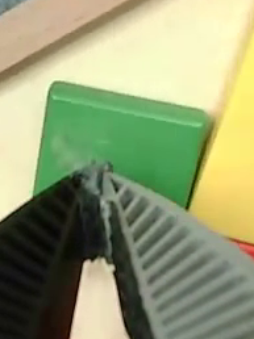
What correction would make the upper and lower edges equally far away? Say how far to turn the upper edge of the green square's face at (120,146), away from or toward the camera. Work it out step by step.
Normal (right, down, forward): x=-0.05, y=0.44, z=-0.90
Result: turn it away from the camera by 24°
